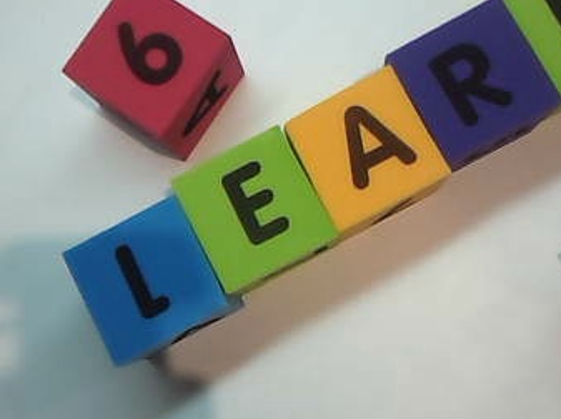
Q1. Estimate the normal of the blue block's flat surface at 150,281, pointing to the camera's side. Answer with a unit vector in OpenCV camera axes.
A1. (-0.08, -0.12, -0.99)

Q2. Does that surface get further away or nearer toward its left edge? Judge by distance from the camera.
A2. Further away

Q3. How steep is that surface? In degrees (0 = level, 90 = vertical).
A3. 0°

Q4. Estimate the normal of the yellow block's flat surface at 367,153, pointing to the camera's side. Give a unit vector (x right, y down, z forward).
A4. (-0.06, -0.12, -0.99)

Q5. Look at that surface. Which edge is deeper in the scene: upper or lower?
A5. Upper

